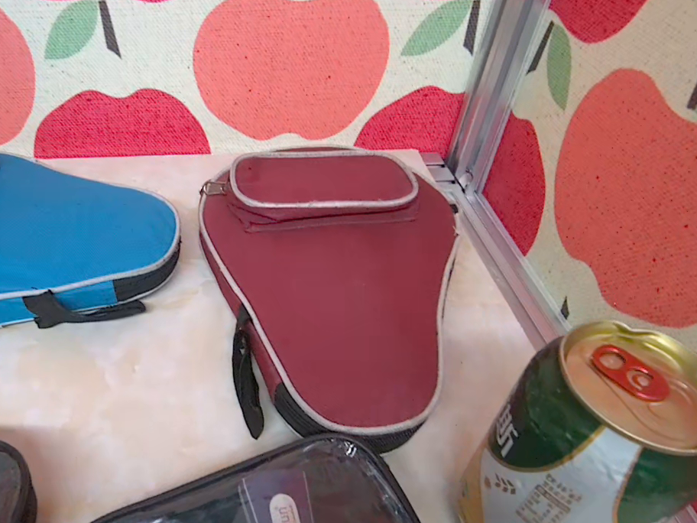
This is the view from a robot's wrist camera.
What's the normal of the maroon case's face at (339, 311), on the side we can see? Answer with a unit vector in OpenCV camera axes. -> x=0.11, y=-0.77, z=-0.62
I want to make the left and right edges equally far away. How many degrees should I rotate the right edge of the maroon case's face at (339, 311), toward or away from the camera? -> turn it 9 degrees toward the camera
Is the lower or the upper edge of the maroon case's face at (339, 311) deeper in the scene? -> the upper edge
